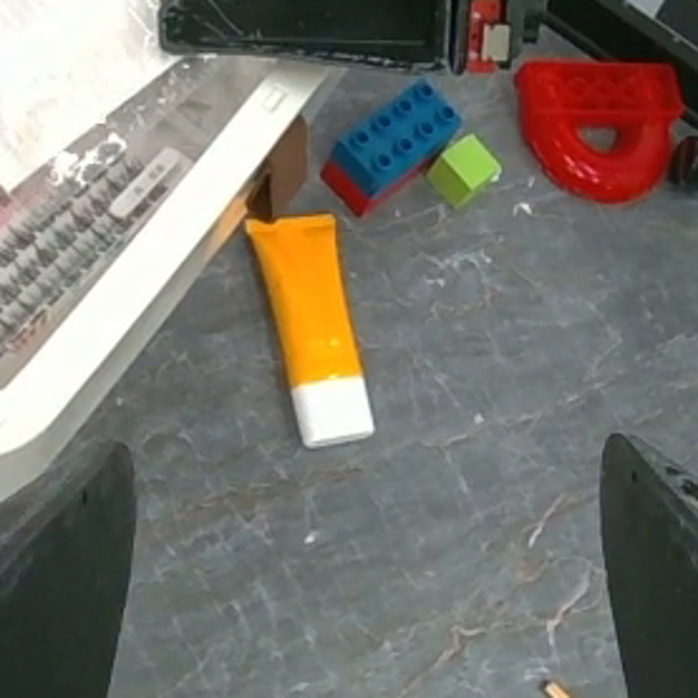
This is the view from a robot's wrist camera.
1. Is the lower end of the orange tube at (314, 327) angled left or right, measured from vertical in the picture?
right
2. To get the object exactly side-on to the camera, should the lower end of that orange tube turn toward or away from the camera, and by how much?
turn it away from the camera by 22°
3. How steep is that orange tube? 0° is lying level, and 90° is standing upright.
3°
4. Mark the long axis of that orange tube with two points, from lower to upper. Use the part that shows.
(340, 442) and (288, 212)
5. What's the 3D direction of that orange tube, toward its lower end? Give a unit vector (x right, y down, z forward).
[0.21, 0.91, -0.34]
